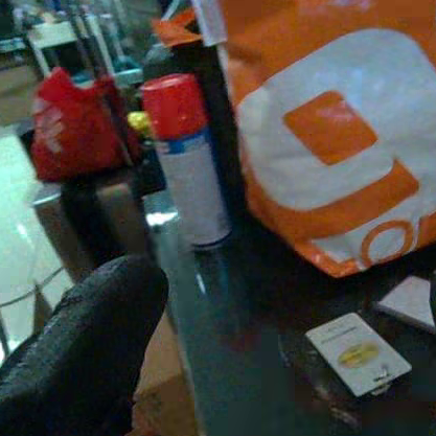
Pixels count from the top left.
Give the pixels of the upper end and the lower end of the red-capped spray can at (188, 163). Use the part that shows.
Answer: (165, 75) and (210, 244)
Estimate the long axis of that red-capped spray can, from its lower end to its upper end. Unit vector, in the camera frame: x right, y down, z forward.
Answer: x=-0.20, y=-0.85, z=-0.49
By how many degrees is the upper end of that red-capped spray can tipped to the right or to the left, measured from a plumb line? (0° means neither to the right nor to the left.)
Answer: 2° right
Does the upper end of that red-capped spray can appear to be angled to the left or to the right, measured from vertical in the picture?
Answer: left
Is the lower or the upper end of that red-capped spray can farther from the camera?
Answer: lower
